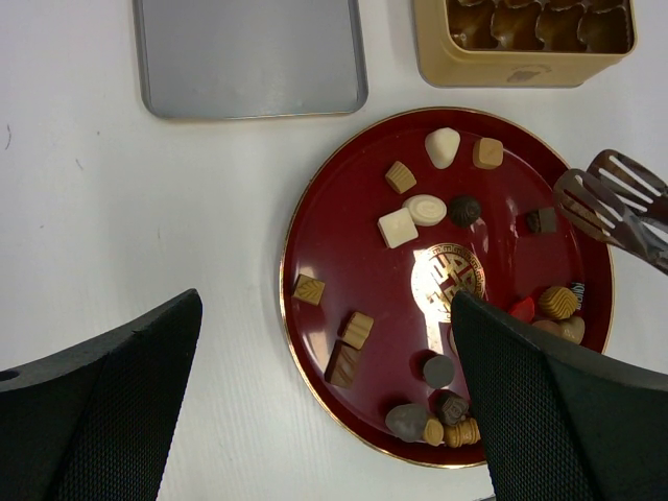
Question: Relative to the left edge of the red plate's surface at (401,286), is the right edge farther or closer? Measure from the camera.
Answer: farther

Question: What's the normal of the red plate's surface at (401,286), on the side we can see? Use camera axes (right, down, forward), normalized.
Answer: [0.18, -0.07, -0.98]

